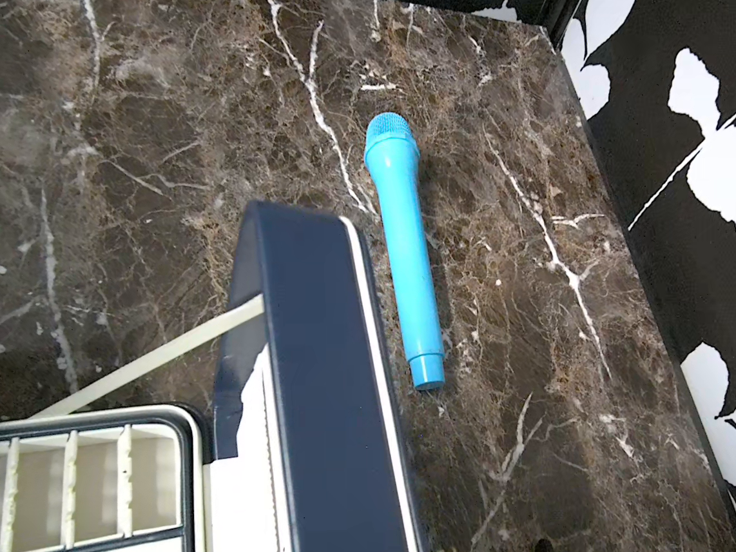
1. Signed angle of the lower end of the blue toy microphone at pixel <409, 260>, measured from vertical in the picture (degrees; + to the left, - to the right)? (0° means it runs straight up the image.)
-10
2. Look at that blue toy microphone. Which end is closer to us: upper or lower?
lower
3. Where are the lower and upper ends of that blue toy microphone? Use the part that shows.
<431, 389> and <384, 112>
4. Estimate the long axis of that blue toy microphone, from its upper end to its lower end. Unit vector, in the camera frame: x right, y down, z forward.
x=0.12, y=0.89, z=-0.45
